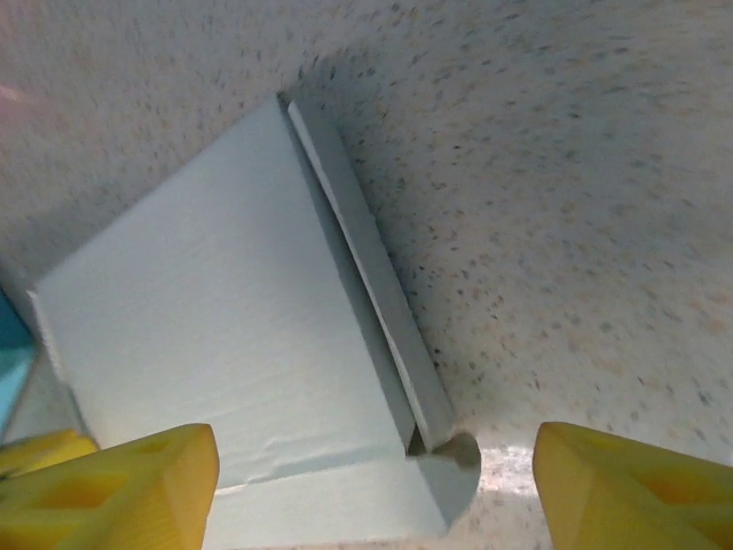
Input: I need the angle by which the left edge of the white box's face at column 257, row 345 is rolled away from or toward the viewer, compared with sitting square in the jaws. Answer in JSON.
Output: {"direction": "away", "degrees": 28}
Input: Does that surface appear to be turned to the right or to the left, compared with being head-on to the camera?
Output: Left
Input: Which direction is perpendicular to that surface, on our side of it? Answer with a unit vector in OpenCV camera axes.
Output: x=-0.48, y=0.06, z=-0.88
